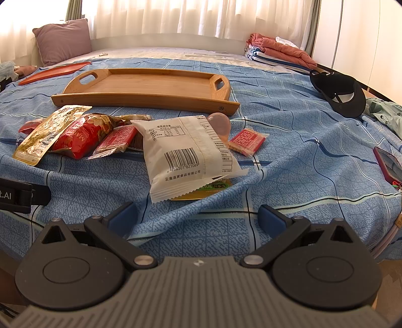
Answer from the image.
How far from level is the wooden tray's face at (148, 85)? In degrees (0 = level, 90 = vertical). 1°
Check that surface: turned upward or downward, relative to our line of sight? Up
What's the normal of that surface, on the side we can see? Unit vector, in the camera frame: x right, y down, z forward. [0.12, -0.78, -0.61]
